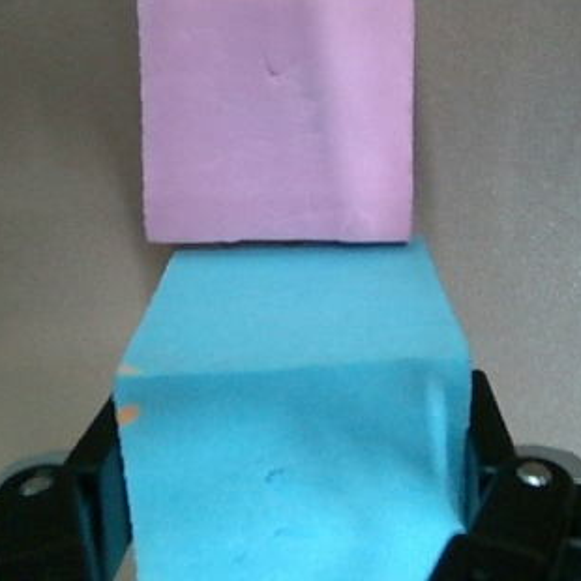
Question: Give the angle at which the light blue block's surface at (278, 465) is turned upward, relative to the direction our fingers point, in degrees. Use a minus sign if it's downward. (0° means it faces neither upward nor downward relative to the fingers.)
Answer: 0

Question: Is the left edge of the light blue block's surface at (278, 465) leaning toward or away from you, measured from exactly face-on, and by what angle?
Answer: 1° away from me.

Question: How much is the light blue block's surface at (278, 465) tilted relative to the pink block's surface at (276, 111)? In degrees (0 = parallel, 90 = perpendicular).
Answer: 8°.

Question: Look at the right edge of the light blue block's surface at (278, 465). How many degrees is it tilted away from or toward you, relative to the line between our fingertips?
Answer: 4° away from me.

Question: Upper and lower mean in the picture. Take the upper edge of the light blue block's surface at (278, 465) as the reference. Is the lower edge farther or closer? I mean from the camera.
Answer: Farther.

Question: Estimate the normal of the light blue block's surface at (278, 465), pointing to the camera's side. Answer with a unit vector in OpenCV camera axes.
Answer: (0.00, 0.32, -0.95)

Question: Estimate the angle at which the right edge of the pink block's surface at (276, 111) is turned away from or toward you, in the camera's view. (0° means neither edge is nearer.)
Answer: 10° toward me.

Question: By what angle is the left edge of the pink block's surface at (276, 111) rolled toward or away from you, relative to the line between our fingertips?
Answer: 4° away from me.

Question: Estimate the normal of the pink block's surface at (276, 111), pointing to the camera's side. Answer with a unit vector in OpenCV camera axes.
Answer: (-0.15, 0.29, -0.95)

